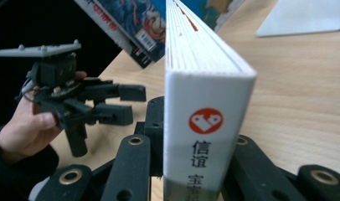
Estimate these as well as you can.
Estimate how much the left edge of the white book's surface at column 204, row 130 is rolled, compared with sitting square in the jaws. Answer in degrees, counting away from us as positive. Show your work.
Normal (right, down, forward): x=-0.03, y=0.55, z=-0.84
Line between the fingertips: x=1.00, y=0.01, z=0.05
Result: 4
